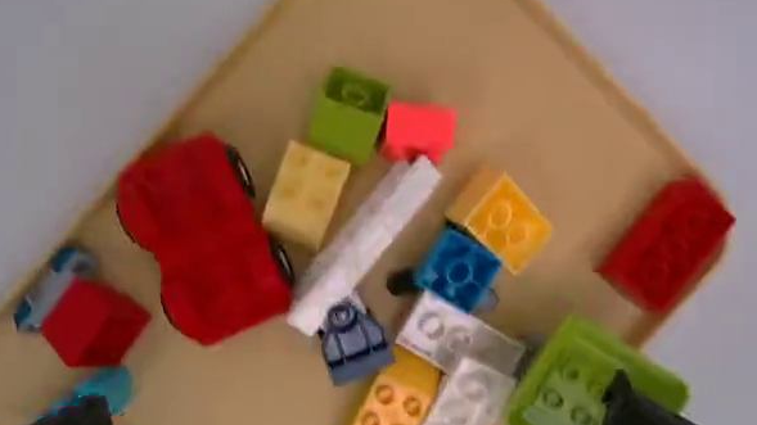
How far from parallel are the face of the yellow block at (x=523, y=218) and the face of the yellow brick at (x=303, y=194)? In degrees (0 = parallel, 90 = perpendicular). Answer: 23 degrees
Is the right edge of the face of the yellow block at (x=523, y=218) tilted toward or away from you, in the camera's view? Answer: away
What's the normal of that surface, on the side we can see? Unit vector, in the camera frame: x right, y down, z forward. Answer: [0.32, 0.21, -0.92]
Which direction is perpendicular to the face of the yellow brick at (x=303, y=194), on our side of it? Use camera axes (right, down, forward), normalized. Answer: [-0.02, 0.01, -1.00]
